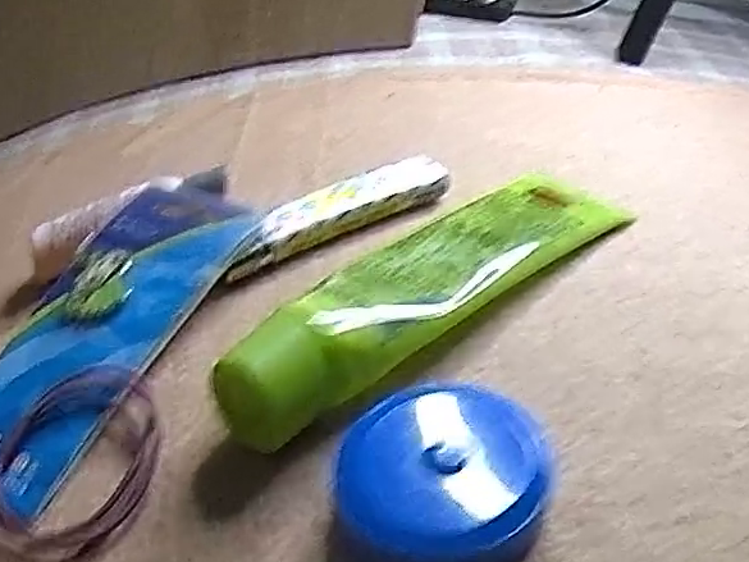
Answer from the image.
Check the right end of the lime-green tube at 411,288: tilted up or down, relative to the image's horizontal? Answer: Up.
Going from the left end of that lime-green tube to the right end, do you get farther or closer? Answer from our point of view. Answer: Farther.
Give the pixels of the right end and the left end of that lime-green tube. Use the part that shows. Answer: 615,180 and 225,425
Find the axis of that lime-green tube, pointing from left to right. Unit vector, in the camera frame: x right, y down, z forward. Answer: (0.64, -0.36, 0.67)
